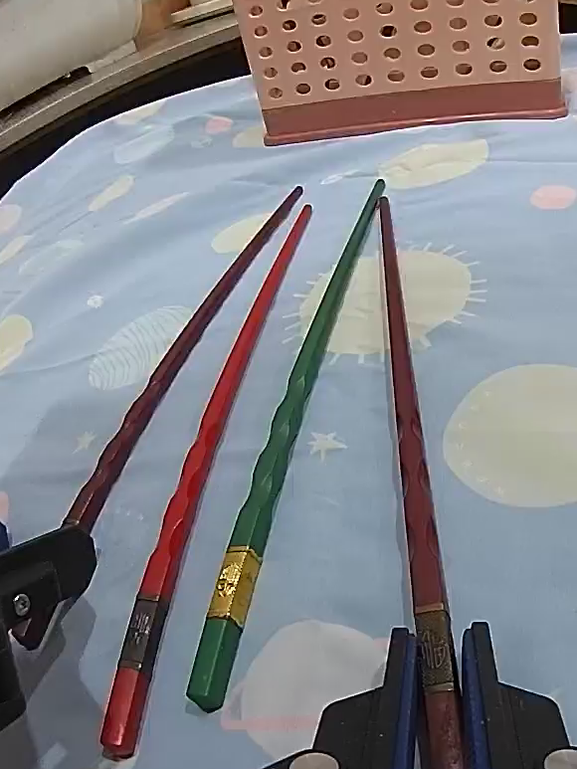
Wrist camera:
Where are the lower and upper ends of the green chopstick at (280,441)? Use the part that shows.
(203,710) and (381,179)
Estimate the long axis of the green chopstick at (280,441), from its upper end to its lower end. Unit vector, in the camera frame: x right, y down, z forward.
(-0.25, 0.68, -0.68)
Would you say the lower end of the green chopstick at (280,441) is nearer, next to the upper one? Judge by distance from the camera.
yep
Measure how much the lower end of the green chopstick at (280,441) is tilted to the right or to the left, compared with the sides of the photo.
19 deg left
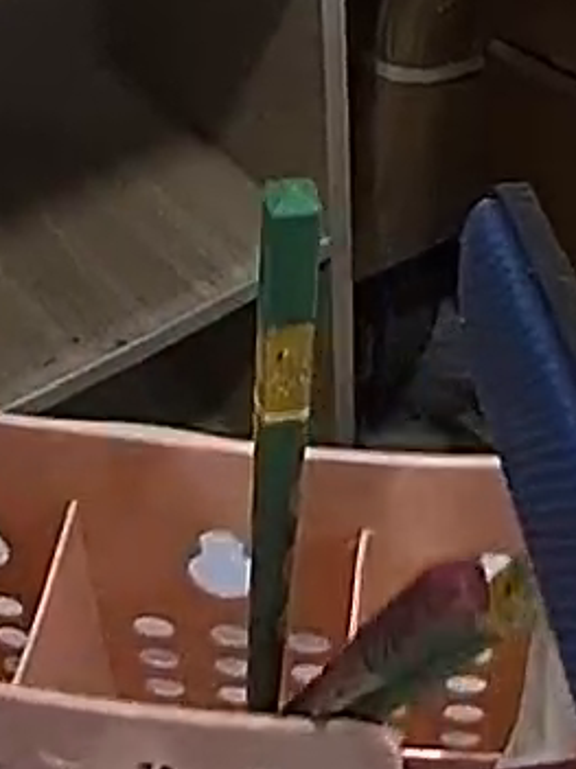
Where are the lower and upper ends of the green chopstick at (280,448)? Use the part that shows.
(259,713) and (297,180)
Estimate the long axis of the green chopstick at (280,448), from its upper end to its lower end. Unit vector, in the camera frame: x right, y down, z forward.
(-0.04, 0.69, 0.72)
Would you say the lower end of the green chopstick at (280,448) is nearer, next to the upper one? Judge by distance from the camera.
nope
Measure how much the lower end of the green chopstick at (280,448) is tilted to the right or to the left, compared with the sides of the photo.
4 deg left
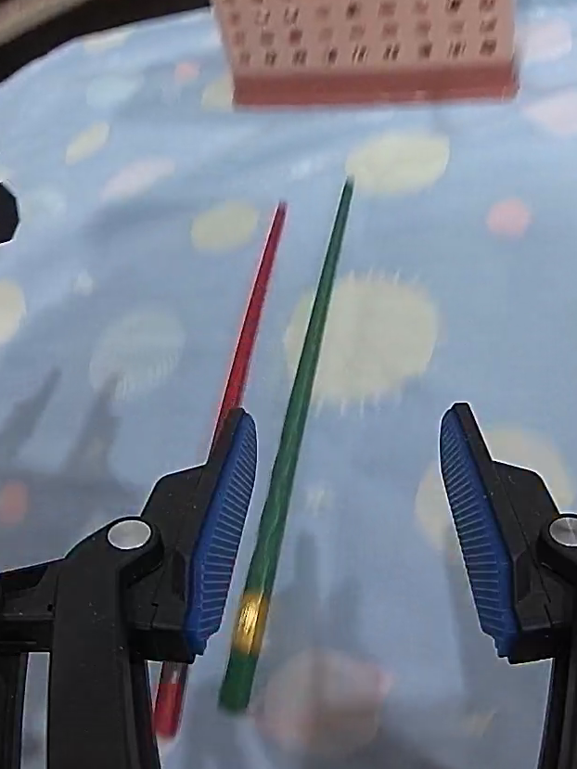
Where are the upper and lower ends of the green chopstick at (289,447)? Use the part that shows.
(350,179) and (232,711)
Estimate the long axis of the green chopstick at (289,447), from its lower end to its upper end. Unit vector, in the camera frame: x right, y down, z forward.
(0.20, -0.83, 0.51)
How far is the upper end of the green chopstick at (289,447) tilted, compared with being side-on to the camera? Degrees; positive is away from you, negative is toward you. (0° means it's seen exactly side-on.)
32
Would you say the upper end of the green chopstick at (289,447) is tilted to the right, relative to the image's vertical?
yep
